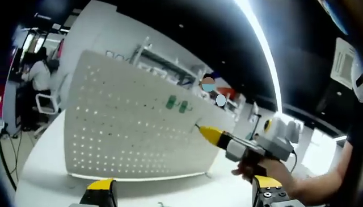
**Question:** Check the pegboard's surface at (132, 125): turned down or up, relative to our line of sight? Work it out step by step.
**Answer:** Normal (right, down, forward): (0.56, 0.24, -0.79)
Result: down

